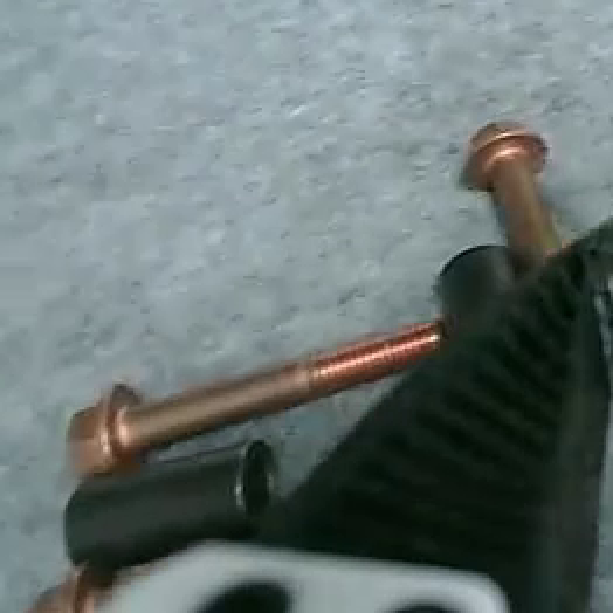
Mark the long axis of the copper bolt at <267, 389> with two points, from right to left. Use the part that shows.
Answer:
<444, 340> and <66, 444>
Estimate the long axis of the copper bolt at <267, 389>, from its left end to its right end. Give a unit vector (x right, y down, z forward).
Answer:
(0.95, -0.22, -0.21)
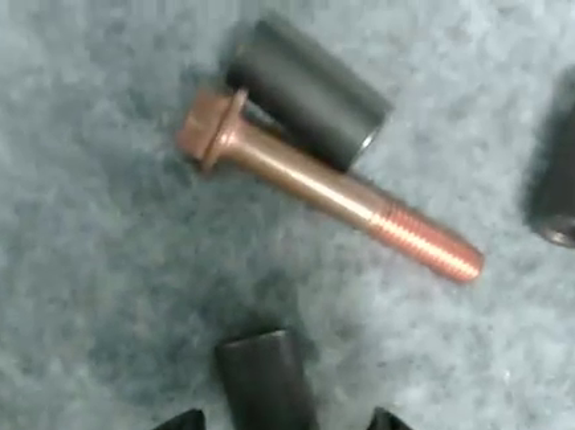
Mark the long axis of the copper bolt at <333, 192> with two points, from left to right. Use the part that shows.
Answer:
<187, 114> and <481, 270>
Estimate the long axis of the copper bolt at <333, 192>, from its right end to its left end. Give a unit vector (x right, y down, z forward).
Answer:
(-0.87, -0.44, -0.24)
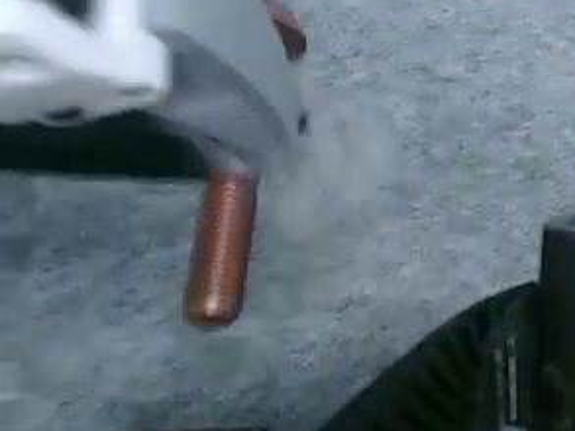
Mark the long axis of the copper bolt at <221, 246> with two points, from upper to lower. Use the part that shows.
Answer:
<233, 169> and <208, 326>
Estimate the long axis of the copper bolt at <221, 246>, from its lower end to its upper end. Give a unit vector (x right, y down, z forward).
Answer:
(0.10, -0.96, 0.25)
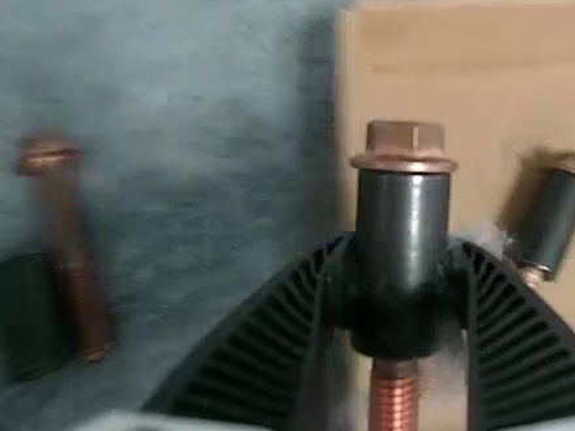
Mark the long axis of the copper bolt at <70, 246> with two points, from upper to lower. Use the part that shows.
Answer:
<43, 133> and <98, 359>
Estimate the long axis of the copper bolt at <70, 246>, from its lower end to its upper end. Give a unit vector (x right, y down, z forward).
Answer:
(-0.33, -0.90, 0.27)
